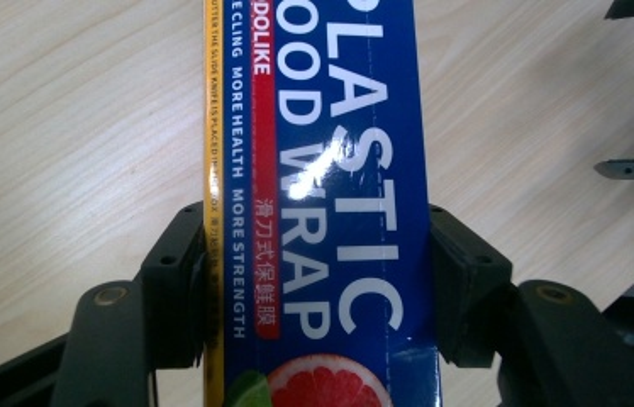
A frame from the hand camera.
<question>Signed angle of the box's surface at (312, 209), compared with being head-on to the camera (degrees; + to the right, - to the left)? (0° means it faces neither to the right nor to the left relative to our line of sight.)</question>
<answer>10</answer>
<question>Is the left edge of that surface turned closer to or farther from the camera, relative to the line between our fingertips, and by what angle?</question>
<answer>4° closer</answer>
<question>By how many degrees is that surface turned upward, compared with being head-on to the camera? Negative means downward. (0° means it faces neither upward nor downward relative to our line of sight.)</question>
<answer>9</answer>
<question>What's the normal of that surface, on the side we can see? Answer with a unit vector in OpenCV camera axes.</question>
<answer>x=0.18, y=-0.18, z=-0.97</answer>
